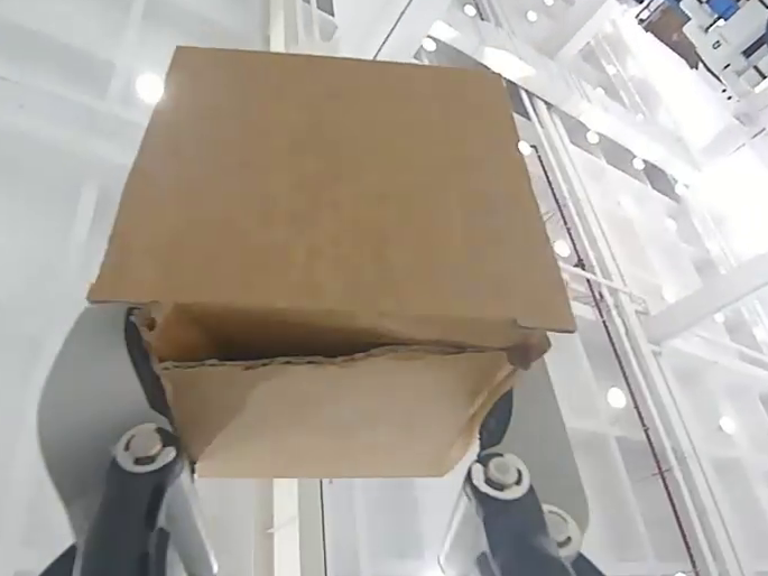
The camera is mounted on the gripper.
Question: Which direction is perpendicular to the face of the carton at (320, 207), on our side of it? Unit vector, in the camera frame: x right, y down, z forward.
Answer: [0.18, -0.63, -0.76]

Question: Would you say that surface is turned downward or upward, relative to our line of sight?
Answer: Up

